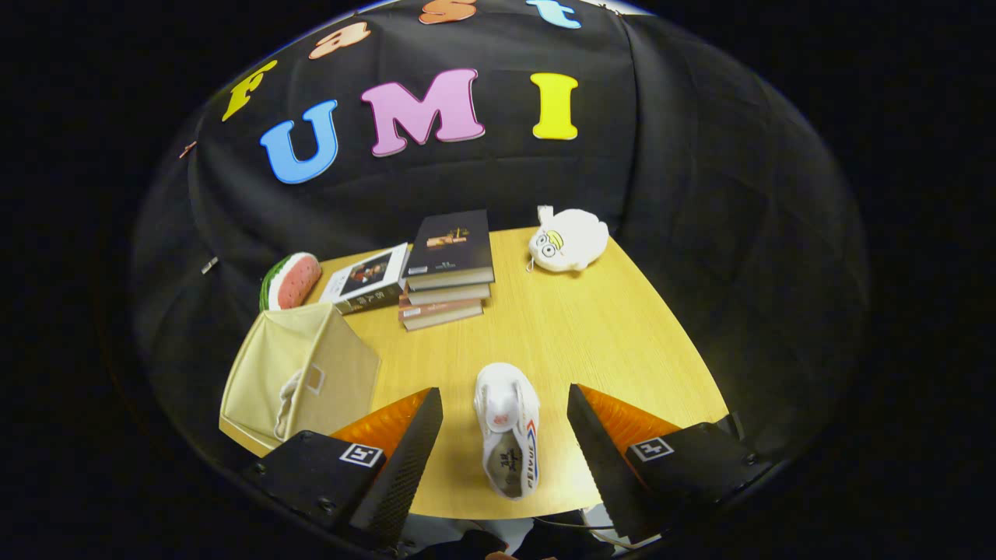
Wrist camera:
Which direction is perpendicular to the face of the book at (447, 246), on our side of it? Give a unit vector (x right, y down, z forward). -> [-0.08, -0.76, -0.65]
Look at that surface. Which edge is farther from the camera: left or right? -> Left.
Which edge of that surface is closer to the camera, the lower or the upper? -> Lower.
